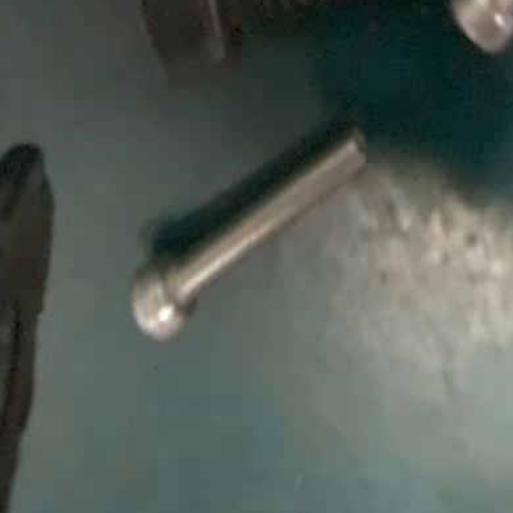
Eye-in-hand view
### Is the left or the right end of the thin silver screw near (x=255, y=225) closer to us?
right

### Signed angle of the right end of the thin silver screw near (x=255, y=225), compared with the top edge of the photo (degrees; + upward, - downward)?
37

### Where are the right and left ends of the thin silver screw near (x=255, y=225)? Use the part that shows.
(x=366, y=141) and (x=135, y=317)

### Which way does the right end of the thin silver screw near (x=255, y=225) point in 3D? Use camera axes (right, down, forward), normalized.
[0.76, -0.46, -0.46]

